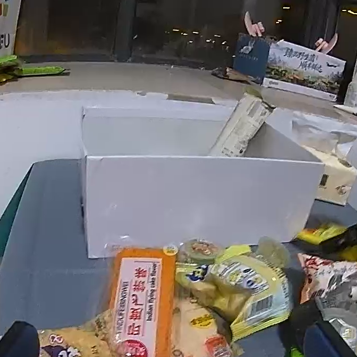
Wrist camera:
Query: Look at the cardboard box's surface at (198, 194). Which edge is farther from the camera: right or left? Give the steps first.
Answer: Normal (right, down, forward): (0.29, 0.46, -0.84)
Result: right
